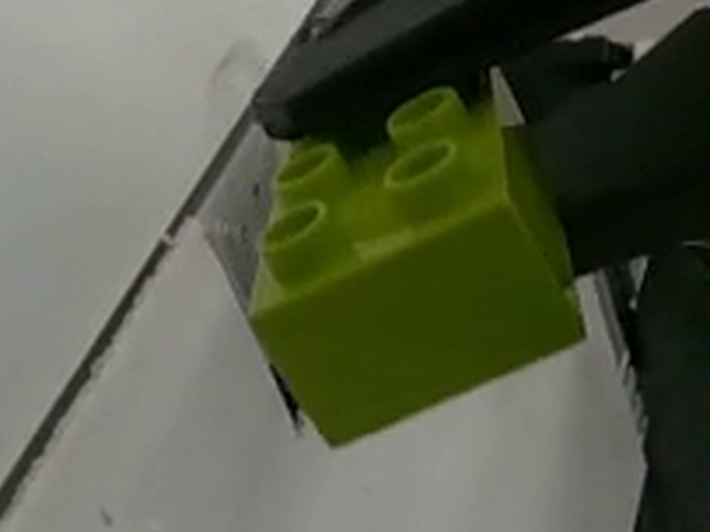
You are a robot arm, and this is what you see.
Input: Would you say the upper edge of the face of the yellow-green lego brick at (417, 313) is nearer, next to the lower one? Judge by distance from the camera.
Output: yes
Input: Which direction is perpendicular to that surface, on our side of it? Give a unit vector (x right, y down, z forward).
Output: x=-0.03, y=0.51, z=-0.86
